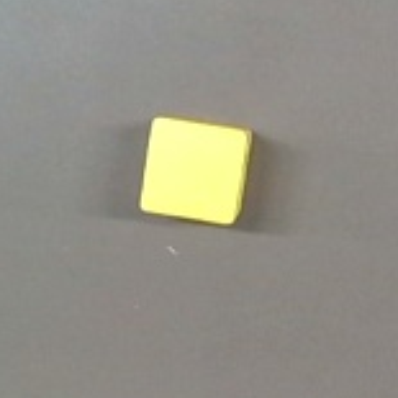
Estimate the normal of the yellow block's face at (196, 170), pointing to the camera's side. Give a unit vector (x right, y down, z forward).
[-0.12, 0.03, -0.99]
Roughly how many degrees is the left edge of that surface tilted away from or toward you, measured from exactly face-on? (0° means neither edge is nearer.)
7 degrees away
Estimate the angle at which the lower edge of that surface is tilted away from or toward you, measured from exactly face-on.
0 degrees
